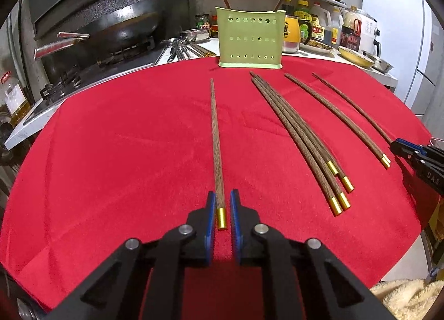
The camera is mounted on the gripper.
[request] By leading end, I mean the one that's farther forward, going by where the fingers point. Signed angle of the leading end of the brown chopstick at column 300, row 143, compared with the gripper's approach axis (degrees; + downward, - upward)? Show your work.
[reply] Ends: upper column 251, row 78; lower column 338, row 214
Axis, lower to upper (right, down, forward): (-0.17, -0.75, 0.64)
Fingers: (-0.01, -0.29, 0.96)
Result: -33
